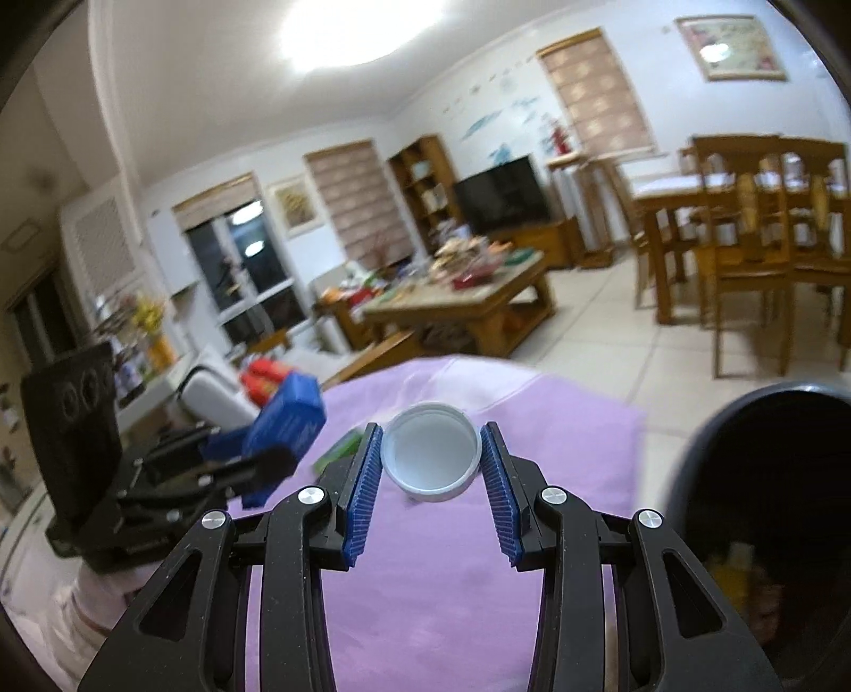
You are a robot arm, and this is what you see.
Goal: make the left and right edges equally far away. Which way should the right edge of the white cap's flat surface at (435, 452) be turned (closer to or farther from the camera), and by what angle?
Turn it 1° farther from the camera
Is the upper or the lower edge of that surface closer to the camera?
Lower
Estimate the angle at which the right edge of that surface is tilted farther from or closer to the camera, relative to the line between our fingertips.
2° closer
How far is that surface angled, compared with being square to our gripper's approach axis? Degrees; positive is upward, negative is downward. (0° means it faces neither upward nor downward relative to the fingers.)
42
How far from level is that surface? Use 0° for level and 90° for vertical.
43°
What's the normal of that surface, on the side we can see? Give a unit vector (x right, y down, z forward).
x=-0.04, y=-0.49, z=-0.87
